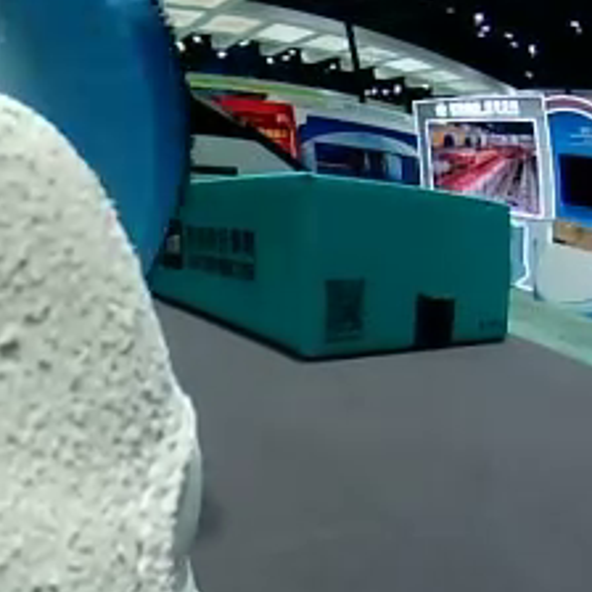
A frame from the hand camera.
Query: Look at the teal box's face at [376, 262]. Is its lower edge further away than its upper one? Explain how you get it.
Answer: Normal (right, down, forward): x=0.57, y=0.16, z=-0.81
Result: yes
